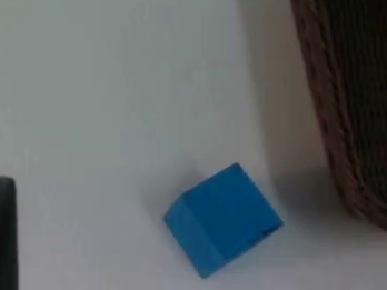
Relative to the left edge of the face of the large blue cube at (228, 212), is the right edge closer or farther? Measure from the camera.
Farther
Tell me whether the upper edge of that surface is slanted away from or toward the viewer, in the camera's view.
Away from the viewer
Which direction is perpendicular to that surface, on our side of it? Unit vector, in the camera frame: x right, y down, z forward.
(0.23, -0.40, -0.88)
